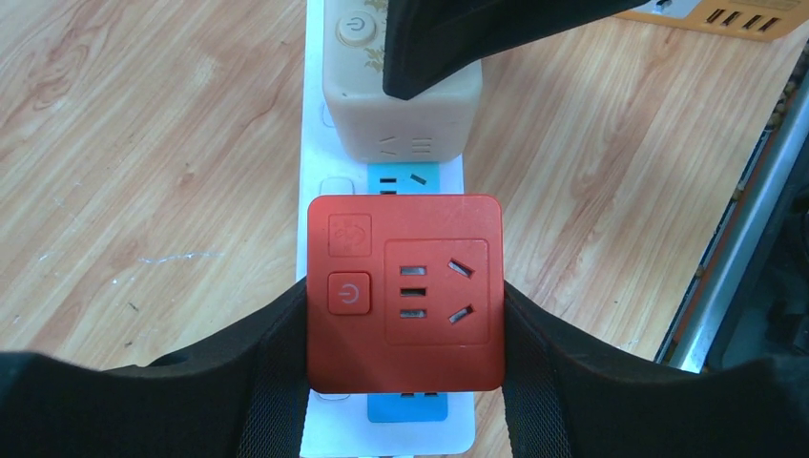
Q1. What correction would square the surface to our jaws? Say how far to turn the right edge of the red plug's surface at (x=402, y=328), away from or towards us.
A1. Turn it 2° towards us.

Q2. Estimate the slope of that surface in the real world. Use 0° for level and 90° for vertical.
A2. 6°.

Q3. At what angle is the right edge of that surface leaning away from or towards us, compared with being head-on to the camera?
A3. 0°.

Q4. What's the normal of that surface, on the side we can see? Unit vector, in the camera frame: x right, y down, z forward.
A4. (0.01, -0.10, -0.99)

